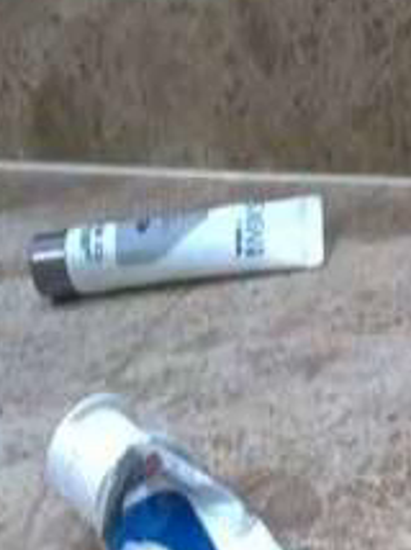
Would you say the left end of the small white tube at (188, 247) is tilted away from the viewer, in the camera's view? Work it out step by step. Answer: Ends: left (30, 266); right (325, 230)
Axis, right to left (right, down, forward): (-0.98, 0.13, 0.18)
Result: yep
